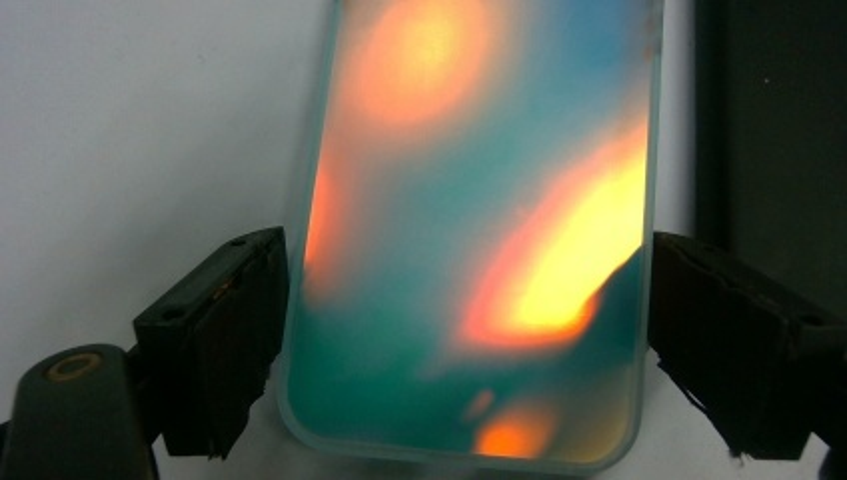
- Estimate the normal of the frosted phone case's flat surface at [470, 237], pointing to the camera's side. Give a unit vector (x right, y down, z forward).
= [-0.01, -0.11, -0.99]
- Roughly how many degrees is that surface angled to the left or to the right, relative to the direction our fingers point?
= 0 deg
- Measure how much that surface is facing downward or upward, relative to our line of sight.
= 7 deg up
